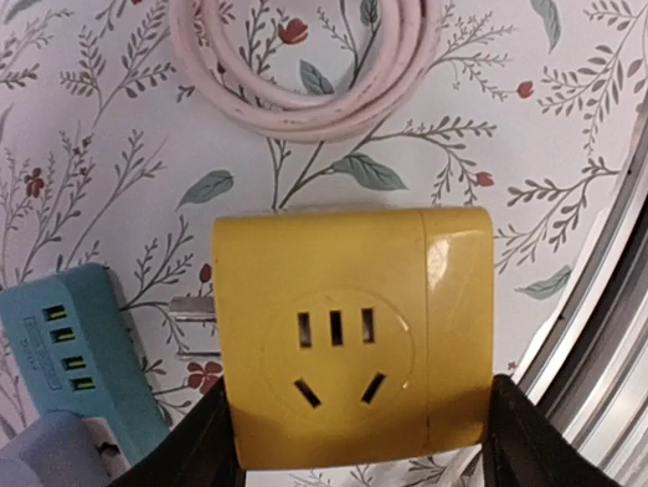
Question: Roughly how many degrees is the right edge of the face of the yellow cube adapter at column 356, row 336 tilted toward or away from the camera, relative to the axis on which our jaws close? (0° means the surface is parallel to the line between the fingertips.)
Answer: Away by 6°.

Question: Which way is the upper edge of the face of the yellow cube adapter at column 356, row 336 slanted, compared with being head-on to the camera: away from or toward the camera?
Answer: Toward.

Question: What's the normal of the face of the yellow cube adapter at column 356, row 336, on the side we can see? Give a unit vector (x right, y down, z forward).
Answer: x=0.01, y=0.10, z=-0.99

